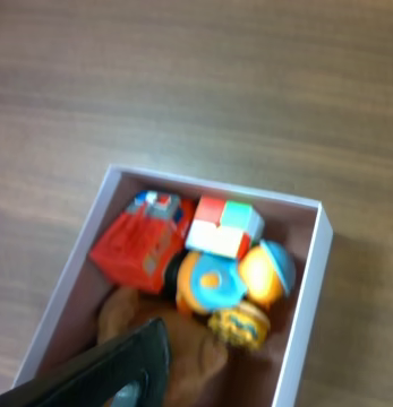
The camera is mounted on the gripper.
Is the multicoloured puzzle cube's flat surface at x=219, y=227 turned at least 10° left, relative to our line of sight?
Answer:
Yep
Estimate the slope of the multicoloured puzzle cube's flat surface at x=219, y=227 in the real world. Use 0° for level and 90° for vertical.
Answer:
3°
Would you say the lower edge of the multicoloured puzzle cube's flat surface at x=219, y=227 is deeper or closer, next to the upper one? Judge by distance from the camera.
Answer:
Closer
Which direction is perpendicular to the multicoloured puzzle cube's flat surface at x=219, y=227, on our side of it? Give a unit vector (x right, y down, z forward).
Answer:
(-0.36, -0.34, -0.87)
